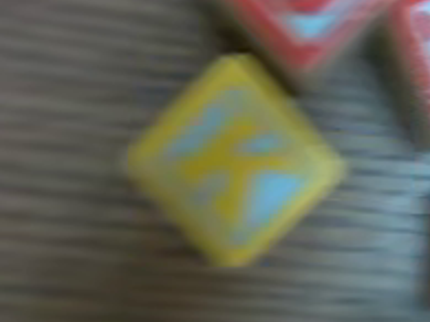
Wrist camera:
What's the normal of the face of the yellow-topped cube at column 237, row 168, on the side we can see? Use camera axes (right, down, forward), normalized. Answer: [-0.14, -0.04, -0.99]
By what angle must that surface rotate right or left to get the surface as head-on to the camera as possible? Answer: Turn it right by 6 degrees
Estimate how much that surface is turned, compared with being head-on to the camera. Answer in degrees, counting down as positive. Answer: -2
